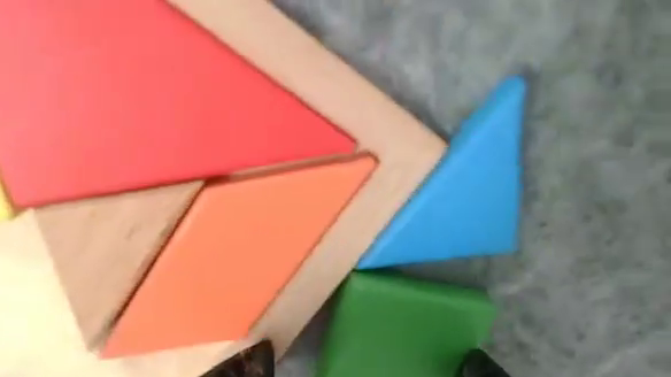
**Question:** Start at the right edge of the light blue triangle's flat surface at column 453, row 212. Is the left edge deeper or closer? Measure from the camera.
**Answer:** closer

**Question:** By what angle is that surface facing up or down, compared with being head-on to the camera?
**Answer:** down by 21°

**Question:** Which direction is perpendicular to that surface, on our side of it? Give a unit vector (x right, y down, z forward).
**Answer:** (0.10, 0.30, -0.95)

